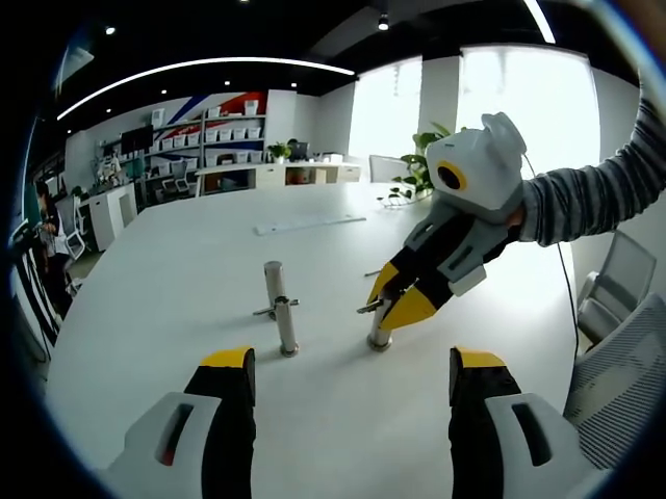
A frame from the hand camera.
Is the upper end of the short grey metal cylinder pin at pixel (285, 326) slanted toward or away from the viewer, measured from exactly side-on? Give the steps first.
Ends: upper (281, 296); lower (291, 356)
Axis, lower to upper (right, down, forward): x=0.03, y=-0.91, z=-0.42
Result: Toward
